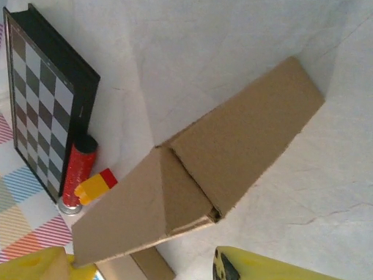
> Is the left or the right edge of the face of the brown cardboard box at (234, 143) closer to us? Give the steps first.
Normal (right, down, forward): x=0.55, y=-0.40, z=-0.73
Result: left
